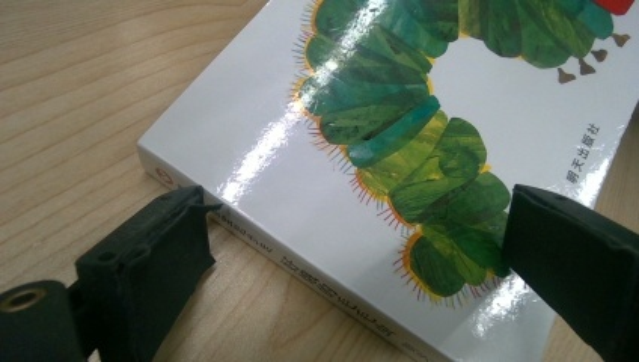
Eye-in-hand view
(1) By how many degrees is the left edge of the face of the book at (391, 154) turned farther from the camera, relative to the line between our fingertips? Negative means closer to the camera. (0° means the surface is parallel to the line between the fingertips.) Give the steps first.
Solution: Normal (right, down, forward): x=0.16, y=-0.33, z=-0.93
Line between the fingertips: x=1.00, y=0.00, z=0.00
Result: -9
